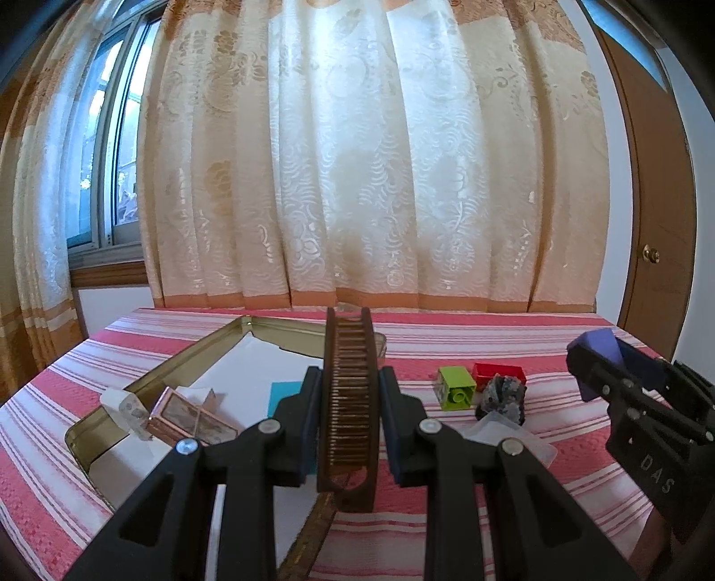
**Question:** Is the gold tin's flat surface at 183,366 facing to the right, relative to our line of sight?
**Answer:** yes

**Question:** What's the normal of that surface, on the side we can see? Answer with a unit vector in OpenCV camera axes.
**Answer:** x=0.97, y=0.06, z=-0.24

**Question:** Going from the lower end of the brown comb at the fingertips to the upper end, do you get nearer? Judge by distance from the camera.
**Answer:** no

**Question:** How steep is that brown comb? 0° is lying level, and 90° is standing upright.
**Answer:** 27°

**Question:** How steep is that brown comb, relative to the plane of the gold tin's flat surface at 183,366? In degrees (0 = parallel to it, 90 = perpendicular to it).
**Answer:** 13°

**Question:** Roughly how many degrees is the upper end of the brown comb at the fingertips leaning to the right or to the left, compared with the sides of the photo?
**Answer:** right by 1°

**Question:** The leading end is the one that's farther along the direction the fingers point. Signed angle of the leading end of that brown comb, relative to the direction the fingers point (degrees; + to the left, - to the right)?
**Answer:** -1

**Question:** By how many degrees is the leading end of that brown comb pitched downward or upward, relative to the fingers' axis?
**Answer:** up by 32°

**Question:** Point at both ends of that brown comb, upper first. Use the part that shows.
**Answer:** 351,308 and 348,513

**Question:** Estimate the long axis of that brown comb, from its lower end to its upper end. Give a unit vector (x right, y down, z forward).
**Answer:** x=-0.01, y=-0.69, z=0.72

